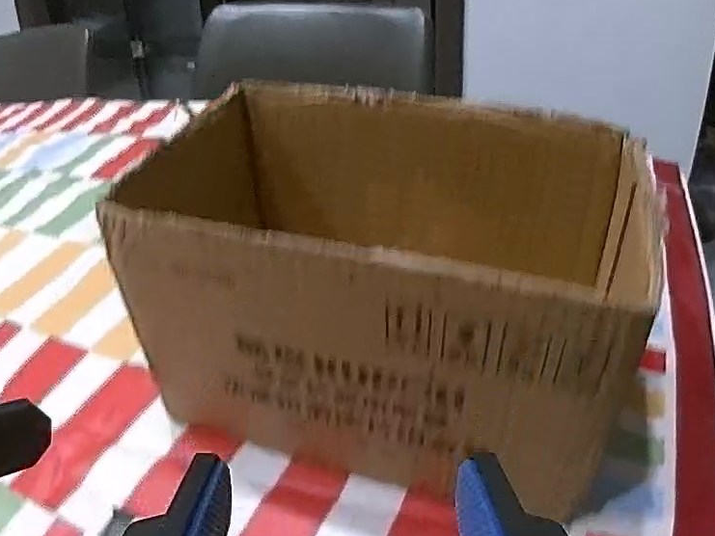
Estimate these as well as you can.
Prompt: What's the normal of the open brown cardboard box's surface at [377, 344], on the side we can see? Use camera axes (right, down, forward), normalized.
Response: x=-0.35, y=0.60, z=-0.72

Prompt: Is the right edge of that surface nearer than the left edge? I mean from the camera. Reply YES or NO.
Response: YES

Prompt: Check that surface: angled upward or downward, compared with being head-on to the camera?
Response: down

